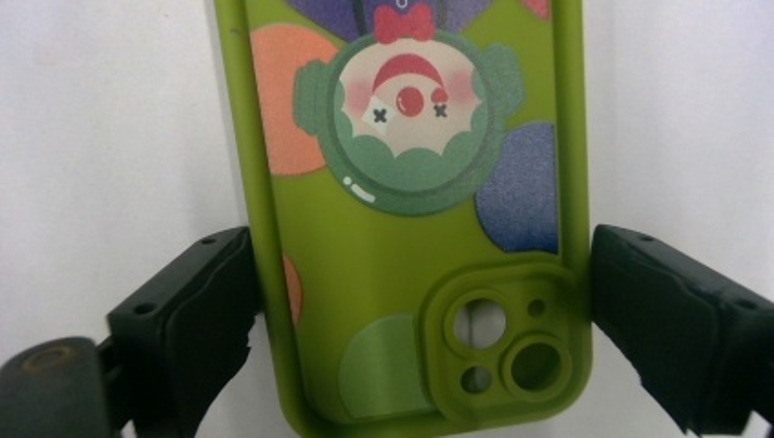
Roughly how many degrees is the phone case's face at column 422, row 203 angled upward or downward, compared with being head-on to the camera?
Down by 6 degrees
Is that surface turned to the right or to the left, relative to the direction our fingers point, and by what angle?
Right by 3 degrees
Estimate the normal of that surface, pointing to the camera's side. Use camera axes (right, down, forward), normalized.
(0.06, 0.14, -0.99)
